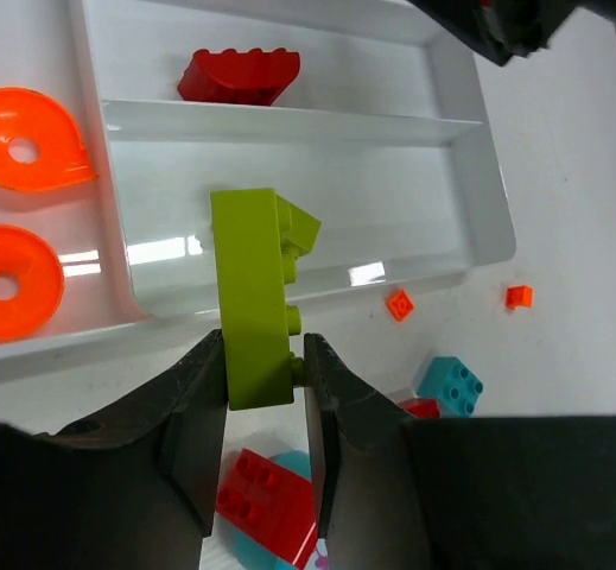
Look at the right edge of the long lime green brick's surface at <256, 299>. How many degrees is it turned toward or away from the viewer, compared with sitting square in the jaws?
4° away
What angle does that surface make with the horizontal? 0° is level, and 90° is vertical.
26°
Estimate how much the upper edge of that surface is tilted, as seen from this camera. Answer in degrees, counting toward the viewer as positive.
2
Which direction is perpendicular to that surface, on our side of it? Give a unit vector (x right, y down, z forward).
[0.10, 0.00, -0.99]
